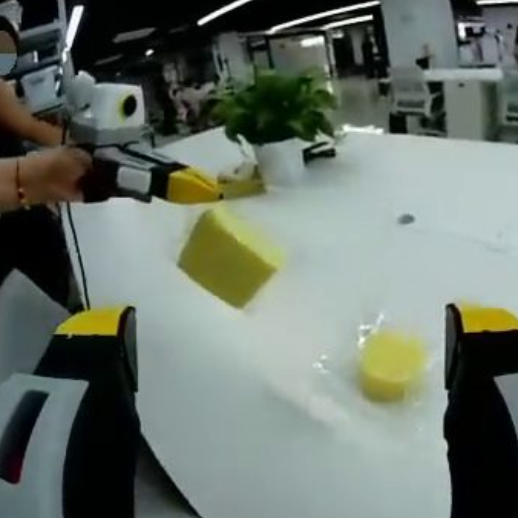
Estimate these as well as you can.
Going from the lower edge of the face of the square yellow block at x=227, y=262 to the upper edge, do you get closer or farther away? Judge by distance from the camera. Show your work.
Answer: Normal (right, down, forward): (-0.32, 0.36, -0.88)
Result: Closer
